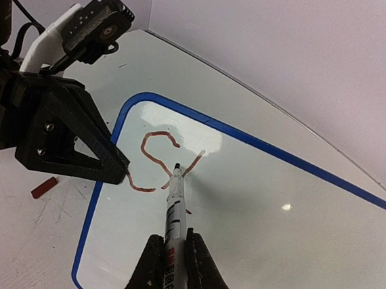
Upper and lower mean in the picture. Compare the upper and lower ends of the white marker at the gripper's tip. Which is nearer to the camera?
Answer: lower
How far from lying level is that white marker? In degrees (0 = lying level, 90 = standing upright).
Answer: 23°
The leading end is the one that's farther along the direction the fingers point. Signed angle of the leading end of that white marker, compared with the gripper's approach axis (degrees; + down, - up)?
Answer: 6
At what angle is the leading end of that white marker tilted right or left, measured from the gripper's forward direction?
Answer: 1° right
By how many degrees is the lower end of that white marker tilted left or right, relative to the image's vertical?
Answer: 1° left
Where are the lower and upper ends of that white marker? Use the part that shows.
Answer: (175, 288) and (176, 163)
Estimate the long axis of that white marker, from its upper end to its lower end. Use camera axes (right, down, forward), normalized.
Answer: (0.06, 0.42, -0.91)
